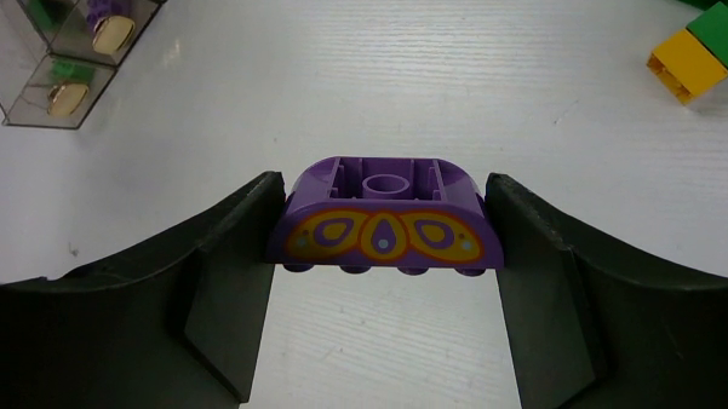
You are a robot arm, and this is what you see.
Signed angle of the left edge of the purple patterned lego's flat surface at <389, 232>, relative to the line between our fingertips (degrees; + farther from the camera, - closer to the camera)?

-1

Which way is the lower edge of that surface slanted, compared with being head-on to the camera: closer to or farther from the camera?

Farther.

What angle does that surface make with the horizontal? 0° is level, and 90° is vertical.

31°.

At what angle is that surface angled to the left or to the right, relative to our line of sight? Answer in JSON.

{"direction": "none", "degrees": 0}

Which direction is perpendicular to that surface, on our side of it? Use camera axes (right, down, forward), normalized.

[-0.04, 0.40, -0.92]

